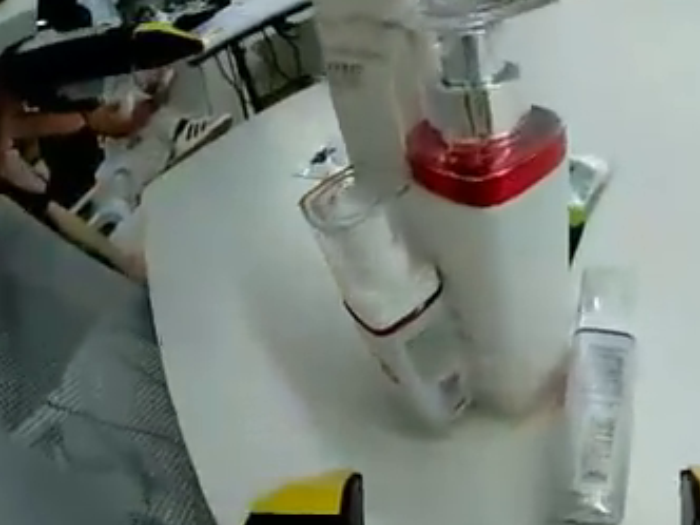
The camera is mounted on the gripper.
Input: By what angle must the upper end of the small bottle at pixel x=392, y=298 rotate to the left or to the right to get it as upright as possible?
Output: Turn it to the right by 4 deg
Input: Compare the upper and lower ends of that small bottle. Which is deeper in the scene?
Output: The lower end
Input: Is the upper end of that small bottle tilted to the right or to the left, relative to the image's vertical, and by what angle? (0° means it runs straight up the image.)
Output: To the left by 29 deg
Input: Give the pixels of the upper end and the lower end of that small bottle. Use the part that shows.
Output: x=330, y=176 and x=461, y=416
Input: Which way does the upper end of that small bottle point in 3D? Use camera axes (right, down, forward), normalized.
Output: x=-0.42, y=-0.72, z=-0.55
